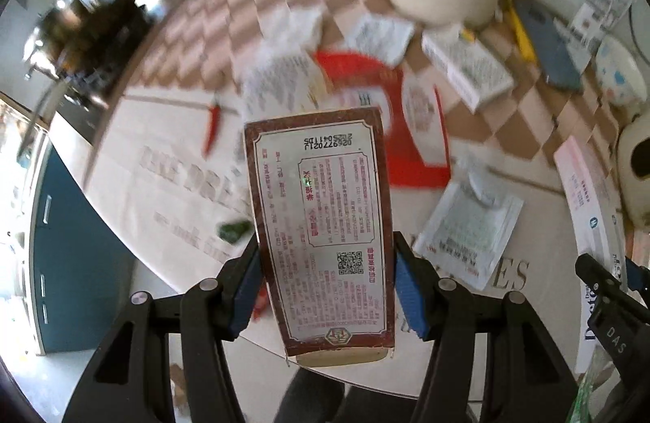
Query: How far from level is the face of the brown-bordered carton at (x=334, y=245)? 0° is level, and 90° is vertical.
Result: 19 degrees
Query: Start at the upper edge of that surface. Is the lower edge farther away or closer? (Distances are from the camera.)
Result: Farther away
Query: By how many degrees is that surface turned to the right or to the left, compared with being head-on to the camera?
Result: 2 degrees right
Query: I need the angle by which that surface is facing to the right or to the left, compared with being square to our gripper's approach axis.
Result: 1 degree left
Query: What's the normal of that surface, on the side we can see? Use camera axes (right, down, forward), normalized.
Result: x=-0.01, y=0.20, z=-0.98
